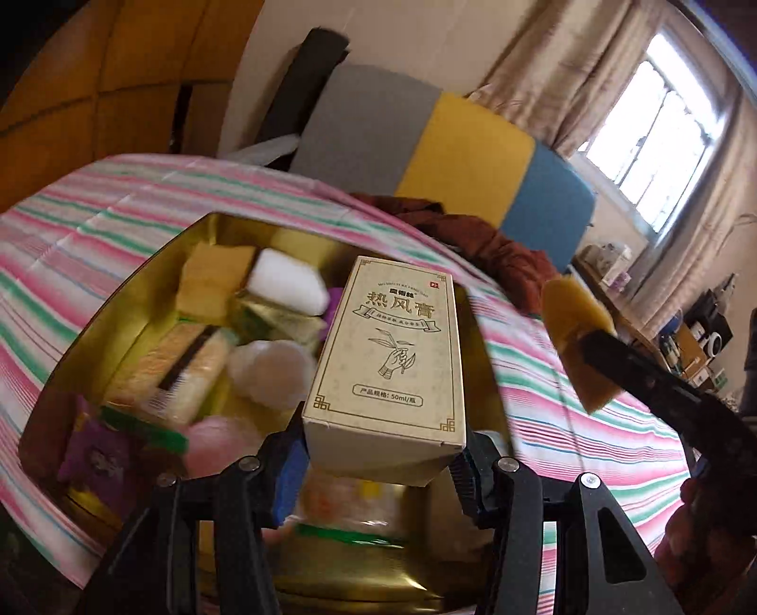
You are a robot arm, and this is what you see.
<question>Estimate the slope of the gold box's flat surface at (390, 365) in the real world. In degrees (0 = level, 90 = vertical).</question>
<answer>12 deg</answer>
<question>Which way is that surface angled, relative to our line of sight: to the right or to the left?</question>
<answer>to the right</answer>
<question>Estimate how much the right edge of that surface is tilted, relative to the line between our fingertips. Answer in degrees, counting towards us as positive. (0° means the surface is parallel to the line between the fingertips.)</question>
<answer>-7</answer>
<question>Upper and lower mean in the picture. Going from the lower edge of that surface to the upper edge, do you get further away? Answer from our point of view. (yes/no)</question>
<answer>yes</answer>
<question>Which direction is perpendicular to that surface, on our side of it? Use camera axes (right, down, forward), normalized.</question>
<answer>x=0.15, y=-0.75, z=-0.65</answer>
